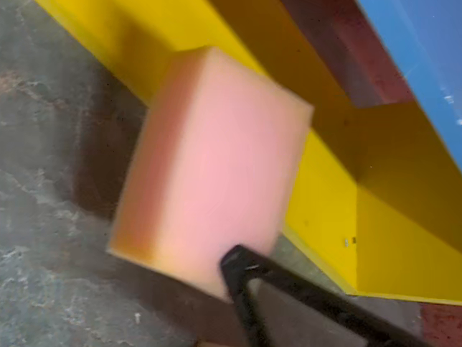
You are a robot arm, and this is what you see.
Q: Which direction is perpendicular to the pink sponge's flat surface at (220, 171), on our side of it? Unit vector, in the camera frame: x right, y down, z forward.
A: [0.72, 0.05, -0.69]
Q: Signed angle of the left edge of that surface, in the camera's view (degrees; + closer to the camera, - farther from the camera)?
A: 45
